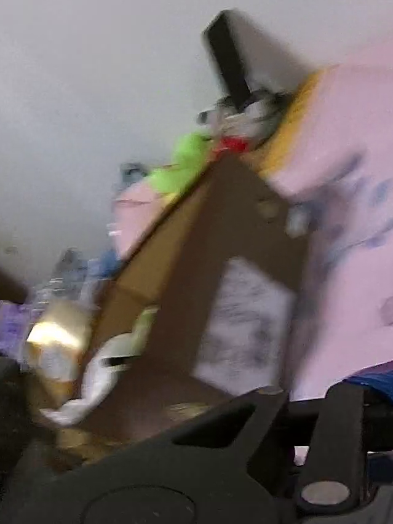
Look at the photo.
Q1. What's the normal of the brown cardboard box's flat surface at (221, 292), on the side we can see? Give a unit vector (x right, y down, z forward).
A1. (0.46, -0.38, -0.80)

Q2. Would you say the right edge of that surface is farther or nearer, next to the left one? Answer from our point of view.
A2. farther

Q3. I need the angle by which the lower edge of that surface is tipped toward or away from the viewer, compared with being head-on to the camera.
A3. toward by 23°

